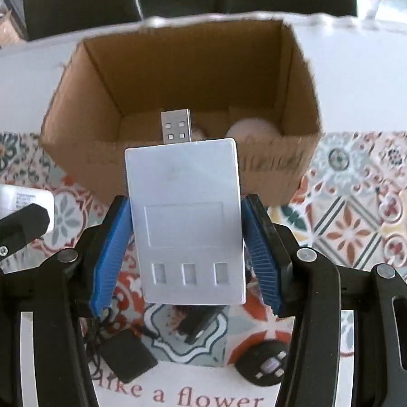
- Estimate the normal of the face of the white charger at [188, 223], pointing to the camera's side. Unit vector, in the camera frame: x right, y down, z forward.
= (-0.11, 0.21, -0.97)
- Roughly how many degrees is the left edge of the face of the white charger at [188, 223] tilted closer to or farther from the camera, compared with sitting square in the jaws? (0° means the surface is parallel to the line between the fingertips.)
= Farther by 10 degrees.
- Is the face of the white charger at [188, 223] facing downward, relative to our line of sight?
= Yes.
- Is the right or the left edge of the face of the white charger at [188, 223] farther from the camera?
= Left.
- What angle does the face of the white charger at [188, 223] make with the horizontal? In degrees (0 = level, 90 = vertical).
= 32 degrees.
